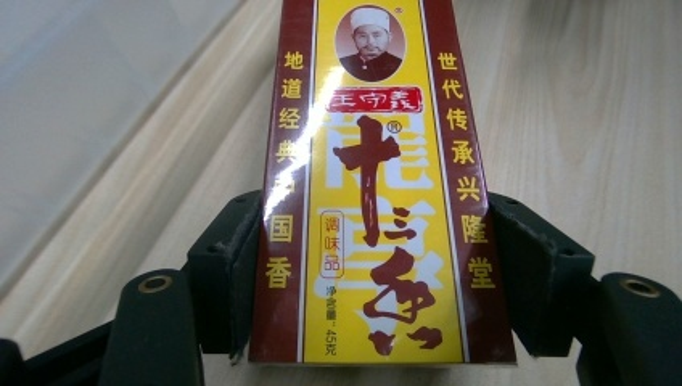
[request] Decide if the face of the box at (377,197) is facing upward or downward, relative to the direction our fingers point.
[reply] Up.
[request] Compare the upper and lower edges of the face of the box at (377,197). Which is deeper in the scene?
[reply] Upper.
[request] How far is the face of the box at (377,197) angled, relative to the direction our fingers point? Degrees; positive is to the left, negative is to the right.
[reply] -1
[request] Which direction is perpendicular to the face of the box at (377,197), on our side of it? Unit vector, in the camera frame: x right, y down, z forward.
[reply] (0.01, -0.40, -0.92)
